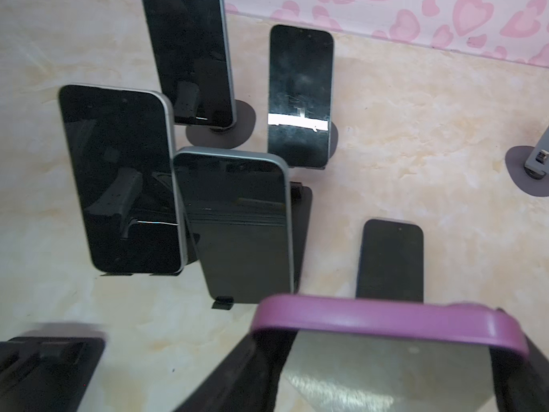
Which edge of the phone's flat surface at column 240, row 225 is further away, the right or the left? the left edge
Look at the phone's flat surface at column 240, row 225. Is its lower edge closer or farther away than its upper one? farther away
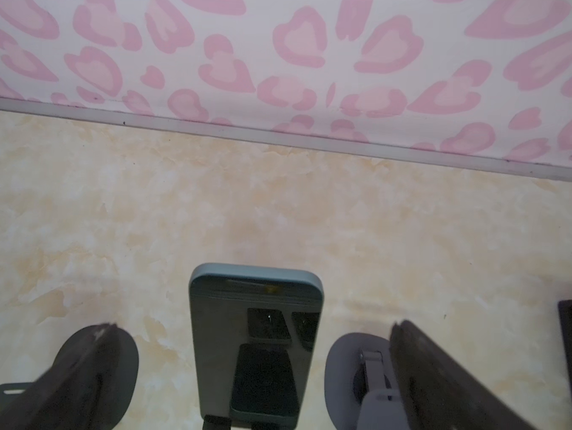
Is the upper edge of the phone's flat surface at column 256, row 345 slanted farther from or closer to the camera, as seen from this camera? closer to the camera
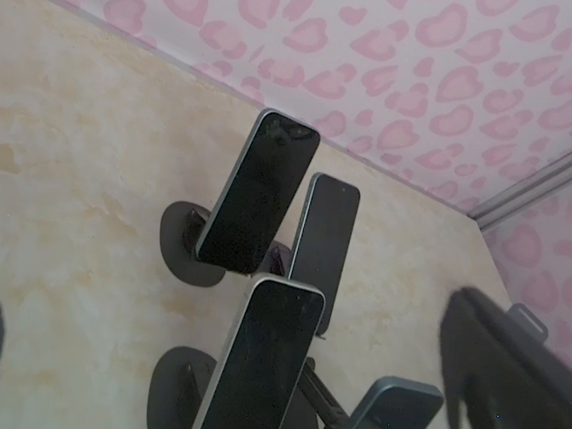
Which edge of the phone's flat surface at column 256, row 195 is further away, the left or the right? the right edge
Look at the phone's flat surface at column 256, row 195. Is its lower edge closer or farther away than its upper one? farther away
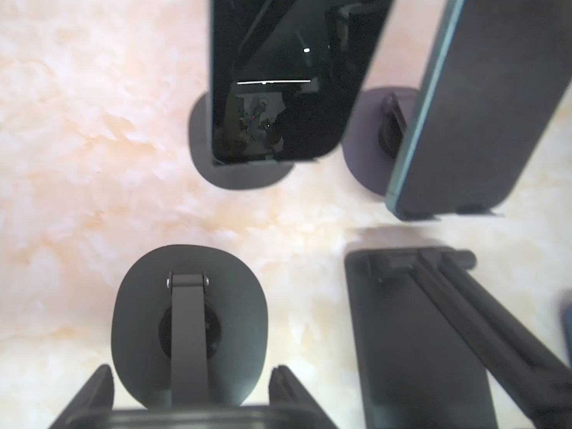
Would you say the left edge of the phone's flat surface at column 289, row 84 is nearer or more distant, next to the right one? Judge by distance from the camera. nearer
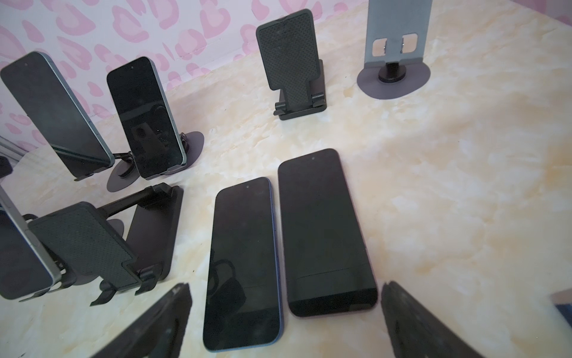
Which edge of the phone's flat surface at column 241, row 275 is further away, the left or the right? the left edge
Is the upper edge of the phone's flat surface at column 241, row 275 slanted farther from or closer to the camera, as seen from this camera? farther from the camera
